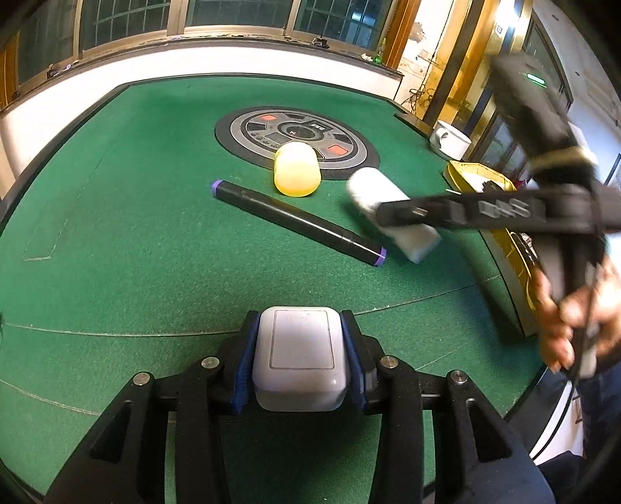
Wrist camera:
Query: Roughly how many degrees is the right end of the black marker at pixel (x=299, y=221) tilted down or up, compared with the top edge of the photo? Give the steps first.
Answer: Ends: right (x=384, y=260); left (x=212, y=185)
Result: 24 degrees down
